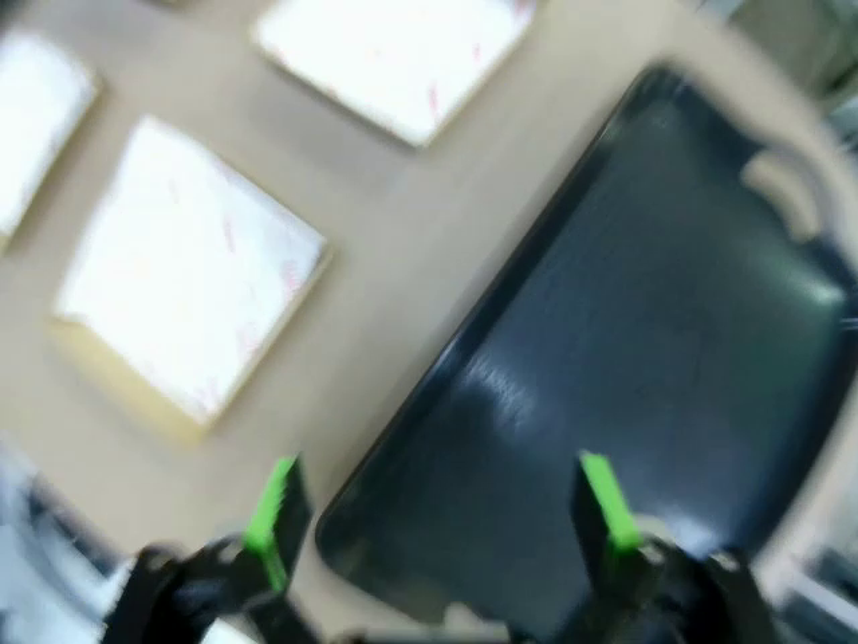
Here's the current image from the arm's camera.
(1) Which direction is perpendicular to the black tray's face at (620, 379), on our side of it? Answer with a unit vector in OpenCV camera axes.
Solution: [0.08, 0.01, -1.00]
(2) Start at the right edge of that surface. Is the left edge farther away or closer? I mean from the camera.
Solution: closer
